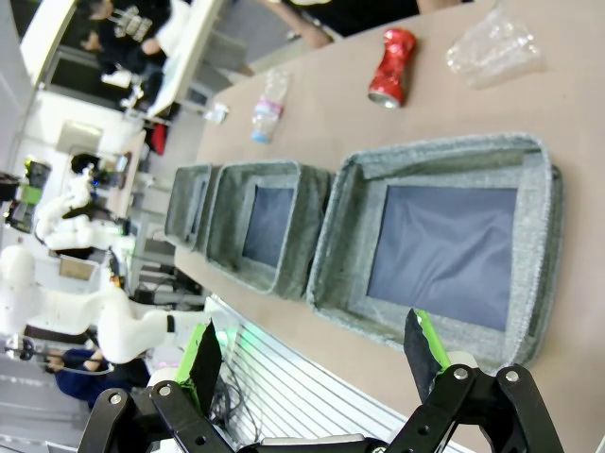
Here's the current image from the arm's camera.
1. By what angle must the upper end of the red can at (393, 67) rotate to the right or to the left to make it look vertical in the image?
turn it 16 deg left
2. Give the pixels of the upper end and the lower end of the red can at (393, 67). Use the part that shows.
(403, 29) and (382, 105)
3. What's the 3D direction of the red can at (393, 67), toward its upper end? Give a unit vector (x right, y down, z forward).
x=0.29, y=-0.95, z=-0.10
